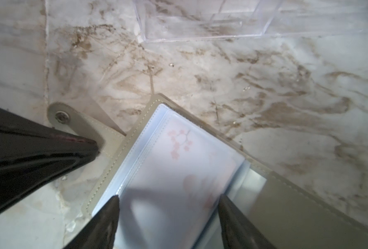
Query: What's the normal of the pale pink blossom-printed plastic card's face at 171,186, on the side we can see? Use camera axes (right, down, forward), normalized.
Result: (-0.01, -0.14, -0.99)
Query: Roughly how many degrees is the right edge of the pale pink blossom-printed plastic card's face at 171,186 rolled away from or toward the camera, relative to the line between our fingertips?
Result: 6° toward.
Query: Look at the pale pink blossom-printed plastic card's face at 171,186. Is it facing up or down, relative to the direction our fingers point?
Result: Up.
